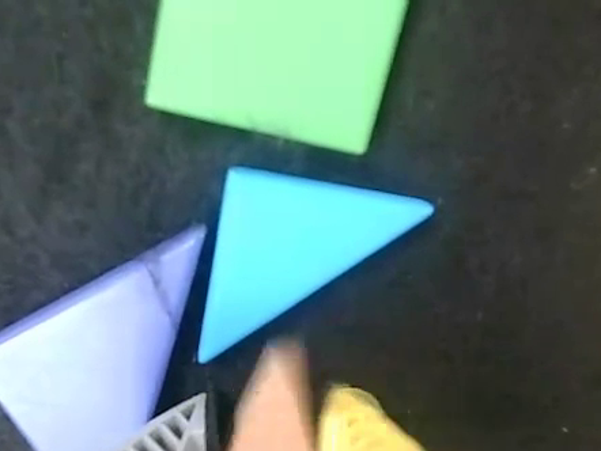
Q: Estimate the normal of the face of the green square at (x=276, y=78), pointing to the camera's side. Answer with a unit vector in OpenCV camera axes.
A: (0.09, 0.17, -0.98)
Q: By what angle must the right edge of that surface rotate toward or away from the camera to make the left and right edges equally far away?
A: Turn it toward the camera by 3 degrees.
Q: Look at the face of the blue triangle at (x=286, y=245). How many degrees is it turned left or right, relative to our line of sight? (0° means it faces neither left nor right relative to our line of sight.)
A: Right by 5 degrees.
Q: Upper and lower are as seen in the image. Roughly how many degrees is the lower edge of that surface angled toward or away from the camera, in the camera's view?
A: Away by 13 degrees.
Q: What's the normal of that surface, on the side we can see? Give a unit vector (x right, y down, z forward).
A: (0.10, 0.20, -0.97)
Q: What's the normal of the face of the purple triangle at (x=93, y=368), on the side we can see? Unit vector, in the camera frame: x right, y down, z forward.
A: (0.10, 0.19, -0.98)
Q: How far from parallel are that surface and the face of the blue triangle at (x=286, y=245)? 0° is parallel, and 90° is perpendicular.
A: 0 degrees.
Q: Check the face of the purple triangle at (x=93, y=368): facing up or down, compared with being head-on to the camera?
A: Down.
